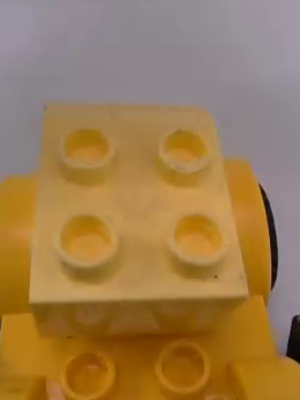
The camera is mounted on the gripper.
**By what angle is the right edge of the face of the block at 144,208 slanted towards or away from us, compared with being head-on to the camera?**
2° away.

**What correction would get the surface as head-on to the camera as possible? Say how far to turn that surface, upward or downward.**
Turn it 25° down.

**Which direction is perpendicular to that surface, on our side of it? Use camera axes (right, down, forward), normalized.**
(0.04, -0.44, -0.90)

